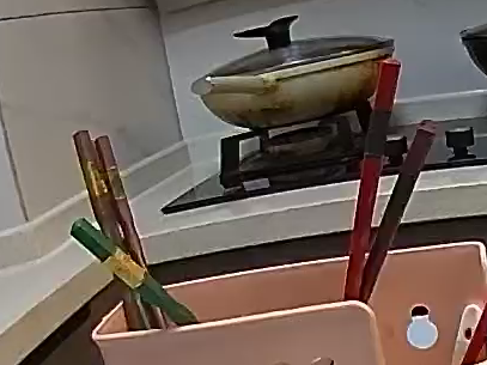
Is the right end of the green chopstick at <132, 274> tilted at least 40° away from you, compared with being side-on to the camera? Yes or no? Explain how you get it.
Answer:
Ends: right <193, 326>; left <72, 222>
Axis, left to right (right, down, forward): x=0.66, y=0.69, z=0.31
Result: no
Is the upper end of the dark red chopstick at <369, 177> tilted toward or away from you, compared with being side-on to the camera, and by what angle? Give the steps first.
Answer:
Ends: upper <390, 57>; lower <351, 299>
Axis, lower to upper (right, down, forward): x=0.06, y=-0.96, z=-0.28
Result: 16° toward
